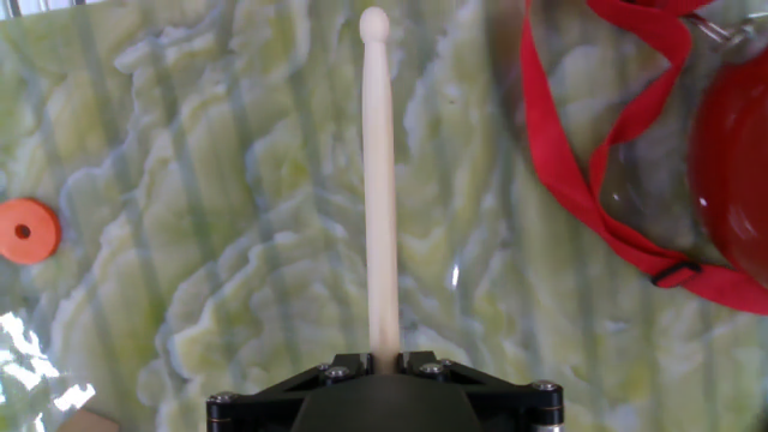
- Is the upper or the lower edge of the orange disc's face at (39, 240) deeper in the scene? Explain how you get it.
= Normal (right, down, forward): (0.02, 0.17, -0.99)
Result: Lower.
